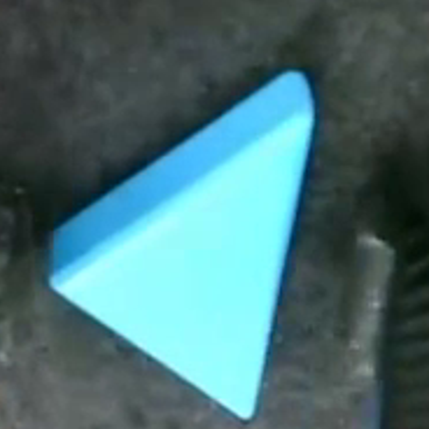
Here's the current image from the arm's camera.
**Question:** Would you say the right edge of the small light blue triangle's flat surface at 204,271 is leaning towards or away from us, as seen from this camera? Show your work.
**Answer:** Normal (right, down, forward): x=0.16, y=0.69, z=-0.70
Result: away

